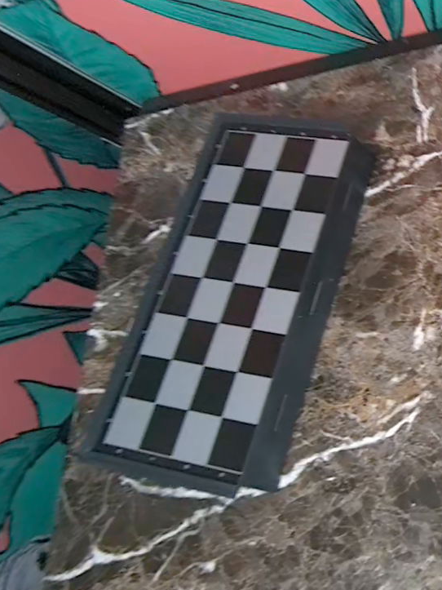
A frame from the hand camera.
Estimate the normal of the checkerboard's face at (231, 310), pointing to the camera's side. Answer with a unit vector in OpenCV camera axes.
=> [-0.67, -0.24, -0.70]
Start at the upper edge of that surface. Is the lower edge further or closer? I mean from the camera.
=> Closer
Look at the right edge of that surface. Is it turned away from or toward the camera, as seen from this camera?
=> Toward
